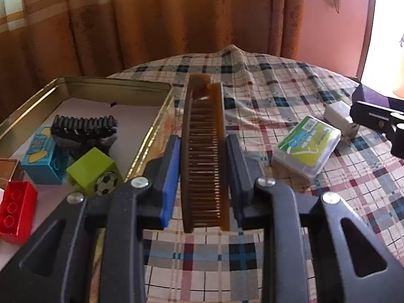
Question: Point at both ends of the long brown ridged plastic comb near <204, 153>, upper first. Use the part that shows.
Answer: <205, 74> and <203, 232>

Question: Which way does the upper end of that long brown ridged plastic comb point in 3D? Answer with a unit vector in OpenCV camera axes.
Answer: x=0.01, y=-0.93, z=0.38

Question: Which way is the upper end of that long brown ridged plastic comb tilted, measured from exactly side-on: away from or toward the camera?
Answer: Away

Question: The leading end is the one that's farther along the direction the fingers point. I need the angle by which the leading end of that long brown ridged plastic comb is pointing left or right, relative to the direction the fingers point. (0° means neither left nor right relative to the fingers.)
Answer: Right by 1 degree

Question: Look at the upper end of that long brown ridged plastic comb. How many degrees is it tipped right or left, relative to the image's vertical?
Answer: 0 degrees

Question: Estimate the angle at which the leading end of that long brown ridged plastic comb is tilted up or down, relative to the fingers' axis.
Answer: Up by 35 degrees

